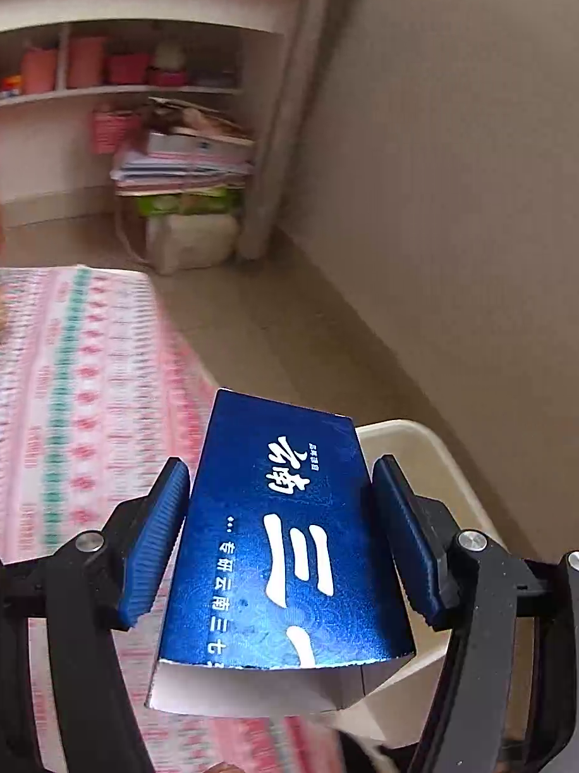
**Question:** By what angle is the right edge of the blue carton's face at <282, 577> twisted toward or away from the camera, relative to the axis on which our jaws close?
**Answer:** 12 degrees away

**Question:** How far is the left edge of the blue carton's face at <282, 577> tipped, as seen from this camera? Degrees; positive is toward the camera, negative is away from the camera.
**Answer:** 15

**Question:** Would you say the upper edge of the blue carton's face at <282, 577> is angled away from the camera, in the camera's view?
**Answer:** Yes

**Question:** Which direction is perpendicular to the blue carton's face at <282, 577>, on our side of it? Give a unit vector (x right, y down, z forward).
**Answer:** (0.23, -0.85, -0.48)

